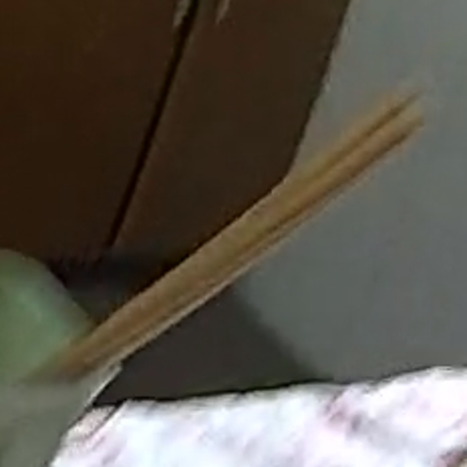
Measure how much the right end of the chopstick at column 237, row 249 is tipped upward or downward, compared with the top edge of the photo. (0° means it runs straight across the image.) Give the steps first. Ends: right column 420, row 96; left column 44, row 390
Result: 38° upward.
